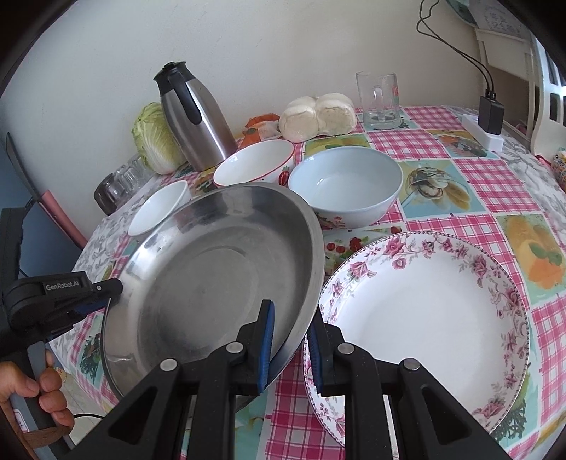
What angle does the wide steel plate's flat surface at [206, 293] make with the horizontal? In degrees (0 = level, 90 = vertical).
5°
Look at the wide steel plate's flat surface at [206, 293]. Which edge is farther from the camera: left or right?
left
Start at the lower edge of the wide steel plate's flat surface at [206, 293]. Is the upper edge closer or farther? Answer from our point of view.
farther
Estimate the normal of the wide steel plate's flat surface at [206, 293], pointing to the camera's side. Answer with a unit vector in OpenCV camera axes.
[-0.24, -0.65, -0.73]
